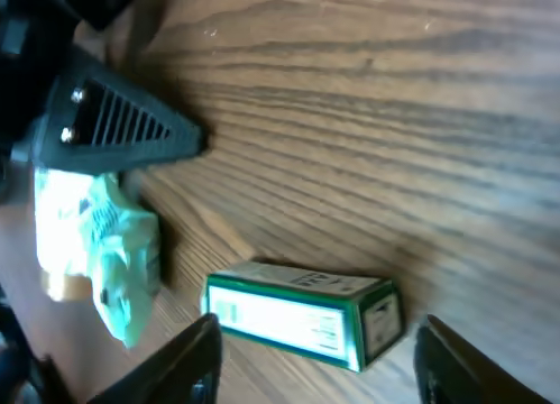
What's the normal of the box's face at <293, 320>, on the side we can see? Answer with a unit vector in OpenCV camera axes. x=-0.70, y=0.08, z=-0.71
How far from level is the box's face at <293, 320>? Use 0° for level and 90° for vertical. 2 degrees
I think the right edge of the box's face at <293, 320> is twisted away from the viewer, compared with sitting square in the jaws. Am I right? no
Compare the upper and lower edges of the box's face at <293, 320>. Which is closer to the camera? upper
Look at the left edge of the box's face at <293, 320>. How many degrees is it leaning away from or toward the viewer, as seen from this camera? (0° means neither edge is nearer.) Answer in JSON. {"direction": "away", "degrees": 45}
